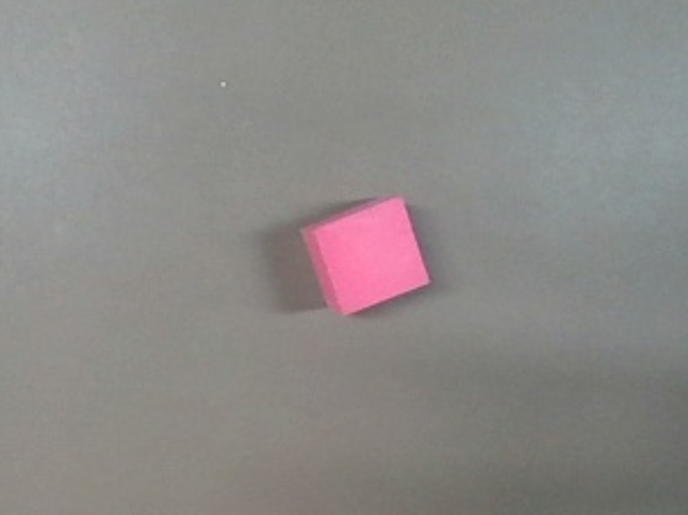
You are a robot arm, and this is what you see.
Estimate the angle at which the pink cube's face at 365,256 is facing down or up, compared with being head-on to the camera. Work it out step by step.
Normal (right, down, forward): (0.13, 0.02, -0.99)
Result: Down by 1 degree
